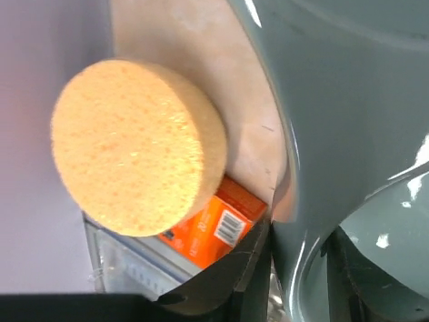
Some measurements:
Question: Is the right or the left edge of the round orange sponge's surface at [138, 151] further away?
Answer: Left.

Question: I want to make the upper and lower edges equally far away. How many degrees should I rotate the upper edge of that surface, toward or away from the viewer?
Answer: Turn it away from the viewer by 11 degrees.

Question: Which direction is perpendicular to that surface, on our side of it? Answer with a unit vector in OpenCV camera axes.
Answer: (-0.43, 0.18, -0.89)

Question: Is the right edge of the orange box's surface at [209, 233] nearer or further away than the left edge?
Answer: Nearer.

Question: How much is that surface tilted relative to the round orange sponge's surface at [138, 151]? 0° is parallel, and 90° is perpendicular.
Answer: 24 degrees.

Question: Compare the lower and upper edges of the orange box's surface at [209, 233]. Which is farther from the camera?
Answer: Lower.

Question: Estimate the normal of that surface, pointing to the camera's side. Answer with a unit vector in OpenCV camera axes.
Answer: (-0.59, 0.48, -0.65)

